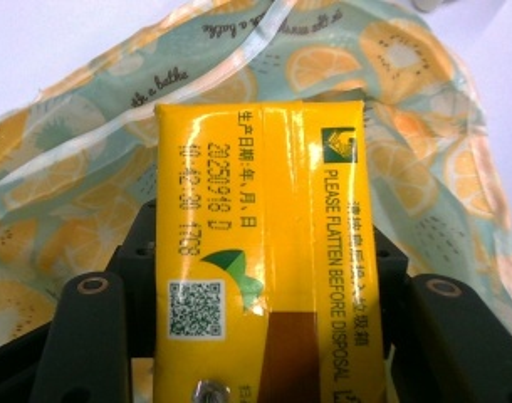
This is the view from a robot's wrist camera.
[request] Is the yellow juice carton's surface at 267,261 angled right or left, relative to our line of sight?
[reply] Right
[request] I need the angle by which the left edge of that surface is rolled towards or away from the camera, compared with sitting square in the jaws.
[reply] 1 deg towards the camera
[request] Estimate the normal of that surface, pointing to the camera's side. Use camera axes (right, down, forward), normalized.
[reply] (0.13, -0.18, -0.97)
